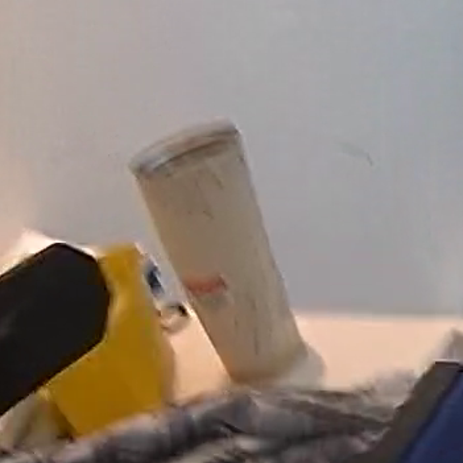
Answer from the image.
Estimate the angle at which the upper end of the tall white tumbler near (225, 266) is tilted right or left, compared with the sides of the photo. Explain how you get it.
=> Ends: upper (181, 131); lower (280, 397)
Result: 21 degrees left
